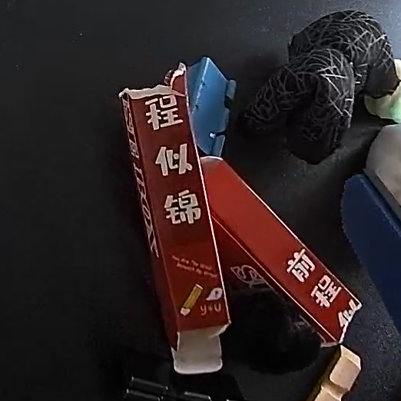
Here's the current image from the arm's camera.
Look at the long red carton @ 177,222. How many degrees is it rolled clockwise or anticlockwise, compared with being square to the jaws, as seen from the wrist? Anticlockwise by 12 degrees
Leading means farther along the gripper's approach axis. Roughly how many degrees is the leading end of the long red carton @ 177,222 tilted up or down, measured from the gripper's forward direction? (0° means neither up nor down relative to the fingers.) Up by 59 degrees
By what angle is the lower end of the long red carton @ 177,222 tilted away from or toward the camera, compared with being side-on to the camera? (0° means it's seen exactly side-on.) Away from the camera by 7 degrees
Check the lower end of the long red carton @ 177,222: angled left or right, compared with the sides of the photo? Right
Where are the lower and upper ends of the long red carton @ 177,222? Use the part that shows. 205,372 and 149,71
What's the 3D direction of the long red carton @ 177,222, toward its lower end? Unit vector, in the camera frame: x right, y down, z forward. x=0.19, y=0.98, z=0.07
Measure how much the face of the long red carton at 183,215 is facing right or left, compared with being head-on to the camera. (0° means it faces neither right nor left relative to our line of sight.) Left by 7 degrees
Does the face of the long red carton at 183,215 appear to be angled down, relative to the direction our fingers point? Nope
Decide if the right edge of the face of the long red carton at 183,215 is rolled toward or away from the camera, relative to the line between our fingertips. Toward the camera
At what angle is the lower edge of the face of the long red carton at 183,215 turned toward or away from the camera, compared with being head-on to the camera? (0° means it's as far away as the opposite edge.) Away from the camera by 6 degrees
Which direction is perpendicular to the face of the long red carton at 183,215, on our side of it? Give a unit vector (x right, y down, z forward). x=-0.08, y=0.08, z=-0.99
